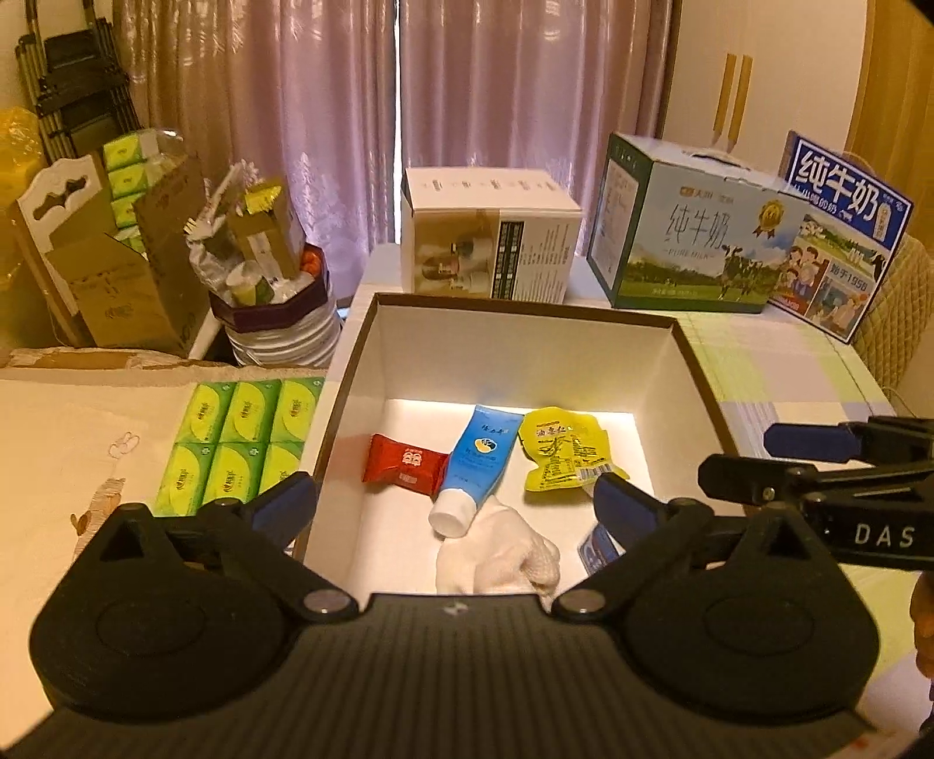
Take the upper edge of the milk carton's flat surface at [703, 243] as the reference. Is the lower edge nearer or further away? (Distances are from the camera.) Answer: further away
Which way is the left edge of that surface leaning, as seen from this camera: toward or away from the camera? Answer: toward
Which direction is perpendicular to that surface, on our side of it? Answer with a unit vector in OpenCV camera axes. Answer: x=0.09, y=0.71, z=-0.70
